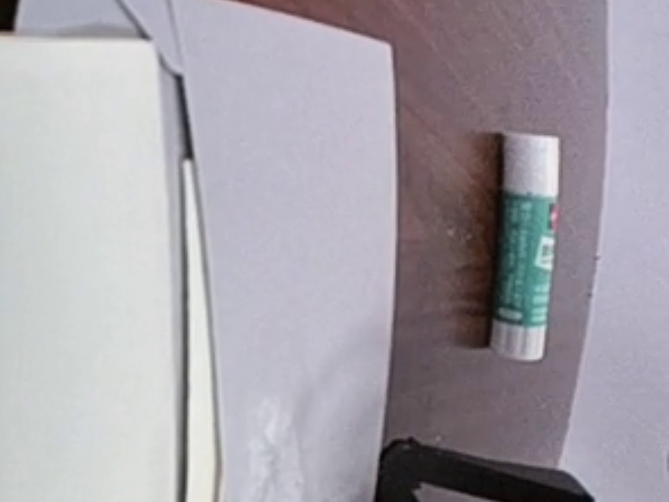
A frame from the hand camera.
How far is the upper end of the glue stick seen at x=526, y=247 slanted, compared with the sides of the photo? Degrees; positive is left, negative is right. -4
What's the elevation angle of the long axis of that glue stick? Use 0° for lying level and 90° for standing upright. 0 degrees
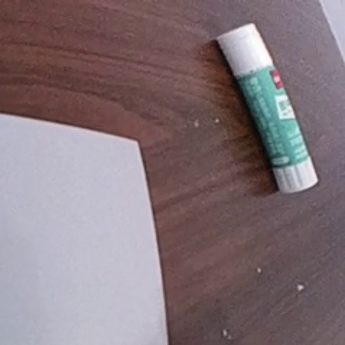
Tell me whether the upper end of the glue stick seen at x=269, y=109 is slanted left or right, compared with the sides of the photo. left
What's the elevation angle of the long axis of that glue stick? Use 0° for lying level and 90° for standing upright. 1 degree
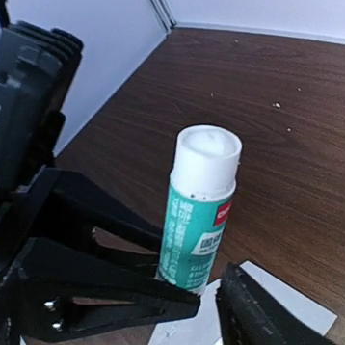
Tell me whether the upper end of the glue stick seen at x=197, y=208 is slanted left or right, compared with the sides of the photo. right
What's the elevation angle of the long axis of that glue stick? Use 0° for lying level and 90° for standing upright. 56 degrees
